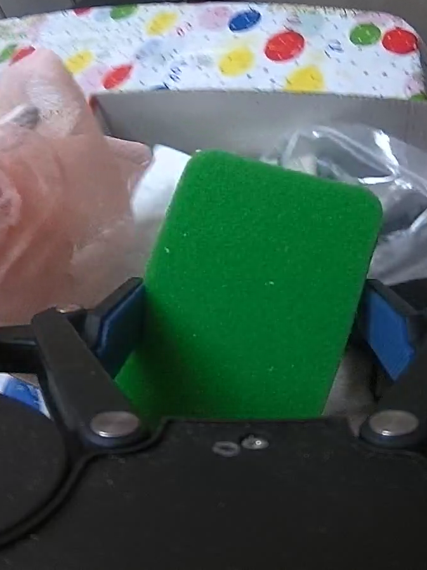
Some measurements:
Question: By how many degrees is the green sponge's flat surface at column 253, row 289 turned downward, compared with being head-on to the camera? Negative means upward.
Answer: -5

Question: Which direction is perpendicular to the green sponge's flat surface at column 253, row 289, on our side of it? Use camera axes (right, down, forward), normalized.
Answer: [-0.15, -0.09, -0.98]

